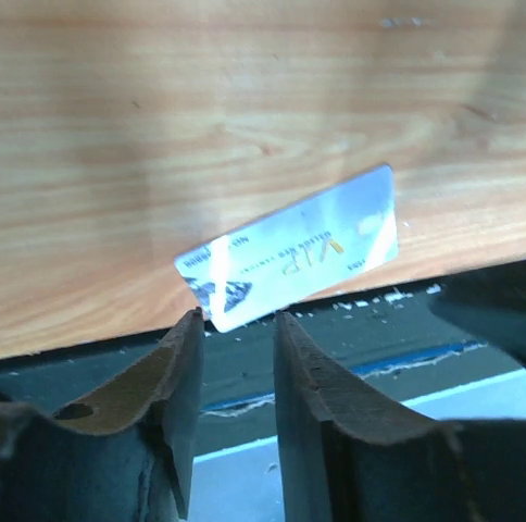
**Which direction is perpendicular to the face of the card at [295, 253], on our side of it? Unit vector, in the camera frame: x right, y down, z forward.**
x=0.31, y=0.68, z=-0.66

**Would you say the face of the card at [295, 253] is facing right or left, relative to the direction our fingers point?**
Right.

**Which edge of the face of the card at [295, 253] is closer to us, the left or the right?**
The left edge.

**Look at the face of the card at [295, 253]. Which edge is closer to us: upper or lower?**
The upper edge.

